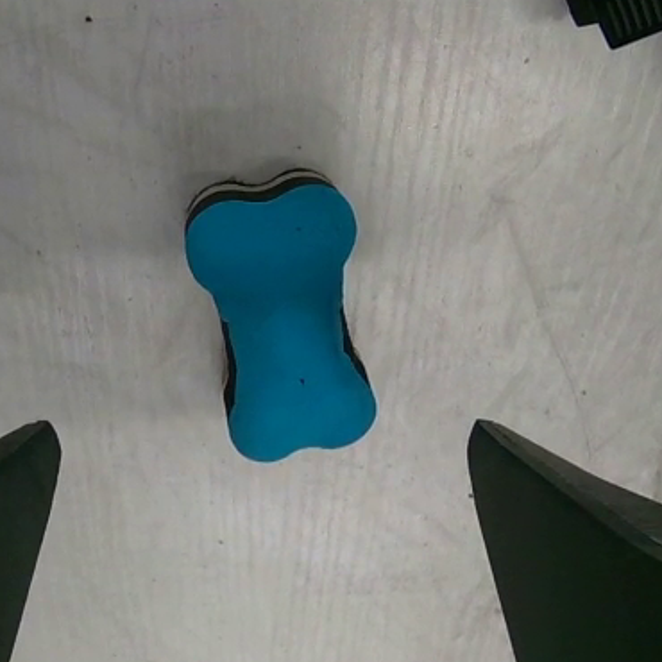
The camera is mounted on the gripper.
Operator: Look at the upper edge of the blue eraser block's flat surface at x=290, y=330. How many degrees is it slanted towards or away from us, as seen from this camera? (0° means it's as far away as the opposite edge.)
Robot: 25° towards us
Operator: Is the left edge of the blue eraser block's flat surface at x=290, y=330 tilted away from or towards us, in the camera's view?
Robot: towards us
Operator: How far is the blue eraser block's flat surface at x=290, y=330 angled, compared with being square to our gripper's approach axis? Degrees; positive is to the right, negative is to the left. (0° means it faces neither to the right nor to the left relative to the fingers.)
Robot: 7
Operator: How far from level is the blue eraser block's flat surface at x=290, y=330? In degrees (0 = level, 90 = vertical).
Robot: 1°
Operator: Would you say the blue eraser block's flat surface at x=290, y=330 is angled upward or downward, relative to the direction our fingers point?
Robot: upward
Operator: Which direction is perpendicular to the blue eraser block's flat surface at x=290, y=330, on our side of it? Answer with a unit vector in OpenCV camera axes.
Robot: (0.18, 0.42, -0.89)
